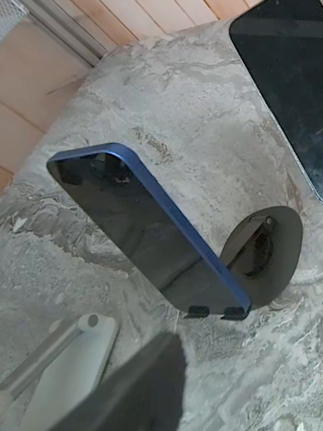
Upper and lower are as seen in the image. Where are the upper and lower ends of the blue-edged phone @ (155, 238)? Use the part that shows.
(72, 141) and (234, 329)
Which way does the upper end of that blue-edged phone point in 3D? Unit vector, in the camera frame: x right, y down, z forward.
(-0.57, -0.69, -0.45)
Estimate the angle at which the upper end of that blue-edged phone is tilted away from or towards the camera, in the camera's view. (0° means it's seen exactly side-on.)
29 deg towards the camera.
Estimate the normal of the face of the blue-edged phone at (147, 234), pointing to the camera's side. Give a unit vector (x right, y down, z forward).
(-0.53, 0.72, -0.45)
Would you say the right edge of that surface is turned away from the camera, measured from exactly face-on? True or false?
False.
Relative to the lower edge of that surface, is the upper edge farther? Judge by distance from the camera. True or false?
False.
